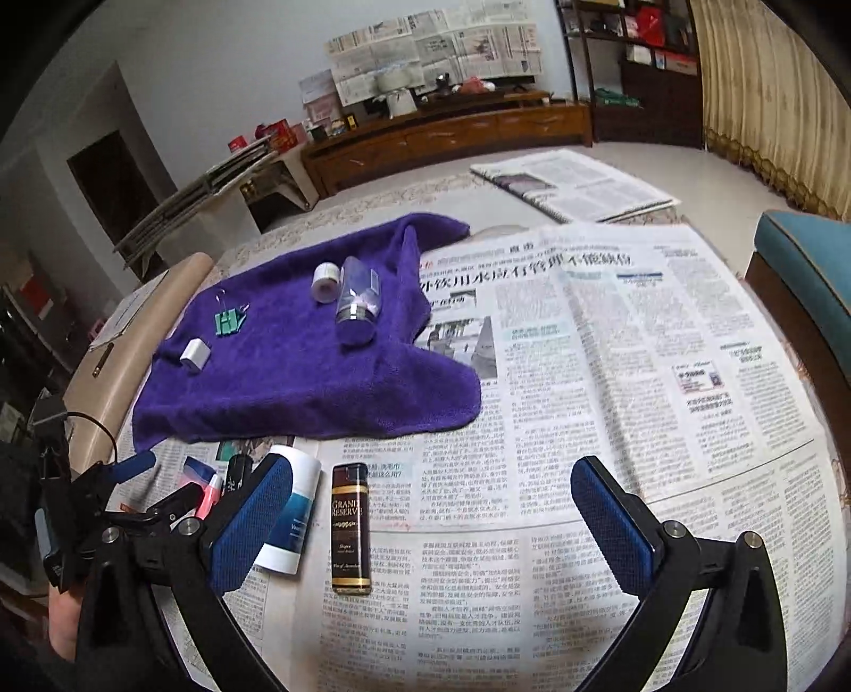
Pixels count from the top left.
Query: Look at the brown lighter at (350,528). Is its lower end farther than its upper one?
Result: no
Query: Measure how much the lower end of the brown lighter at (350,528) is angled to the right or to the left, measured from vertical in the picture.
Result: 0 deg
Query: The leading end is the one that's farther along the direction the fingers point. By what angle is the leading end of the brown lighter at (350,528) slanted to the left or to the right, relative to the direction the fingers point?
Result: 6 deg left
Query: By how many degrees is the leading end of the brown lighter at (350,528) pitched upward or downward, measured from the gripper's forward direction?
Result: 36 deg up
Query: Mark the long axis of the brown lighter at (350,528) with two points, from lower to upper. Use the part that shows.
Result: (352,594) and (351,462)
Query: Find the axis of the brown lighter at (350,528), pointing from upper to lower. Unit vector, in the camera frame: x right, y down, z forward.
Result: [0.07, 0.73, -0.68]
